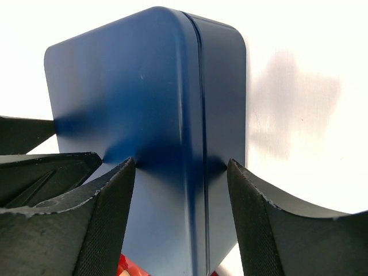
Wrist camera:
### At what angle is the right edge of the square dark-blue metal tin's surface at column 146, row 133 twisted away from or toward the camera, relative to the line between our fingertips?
39° toward

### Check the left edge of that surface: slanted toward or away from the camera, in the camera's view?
away

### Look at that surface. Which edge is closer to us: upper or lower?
upper

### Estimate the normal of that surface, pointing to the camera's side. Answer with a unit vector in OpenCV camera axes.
x=-0.63, y=0.22, z=-0.74

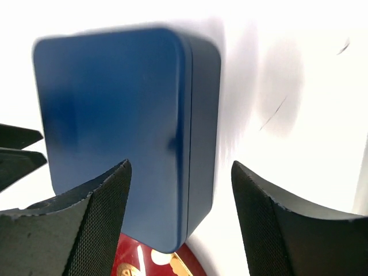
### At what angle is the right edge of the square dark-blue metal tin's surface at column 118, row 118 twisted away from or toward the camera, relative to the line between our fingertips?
30° toward

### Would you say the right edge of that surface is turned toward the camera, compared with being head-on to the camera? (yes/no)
yes

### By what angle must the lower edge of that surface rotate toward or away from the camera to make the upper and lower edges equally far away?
turn it 13° toward the camera

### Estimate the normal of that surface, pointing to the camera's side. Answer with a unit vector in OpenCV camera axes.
x=-0.51, y=0.22, z=-0.83

